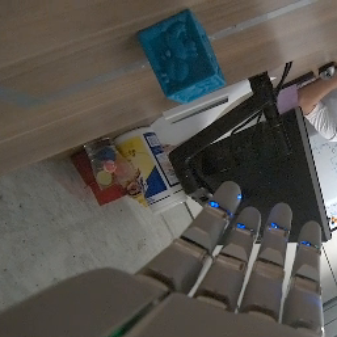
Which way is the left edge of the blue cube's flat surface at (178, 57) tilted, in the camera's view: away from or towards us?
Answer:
away
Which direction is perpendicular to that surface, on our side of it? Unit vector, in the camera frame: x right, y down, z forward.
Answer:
x=-0.34, y=0.08, z=-0.94
